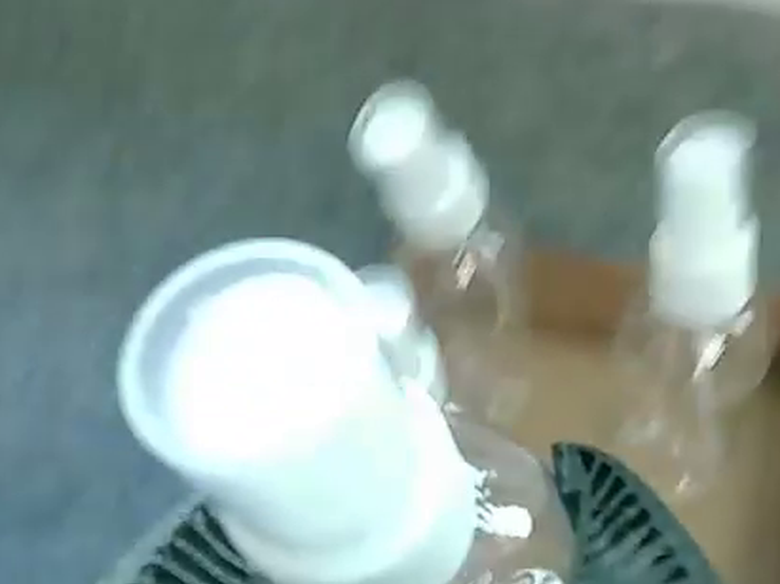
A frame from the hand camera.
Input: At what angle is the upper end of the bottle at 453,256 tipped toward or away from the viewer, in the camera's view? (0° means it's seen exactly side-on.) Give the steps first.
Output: Ends: upper 389,84; lower 515,424
Axis, lower to upper (right, down, forward): [-0.26, -0.49, -0.83]
Result: toward by 59°
